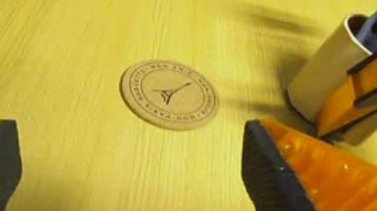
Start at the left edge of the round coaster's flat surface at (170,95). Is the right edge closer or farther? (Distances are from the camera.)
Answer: farther
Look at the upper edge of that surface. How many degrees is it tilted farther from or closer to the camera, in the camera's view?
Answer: 41° farther from the camera
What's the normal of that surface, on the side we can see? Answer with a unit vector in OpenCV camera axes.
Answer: [0.34, -0.60, -0.72]
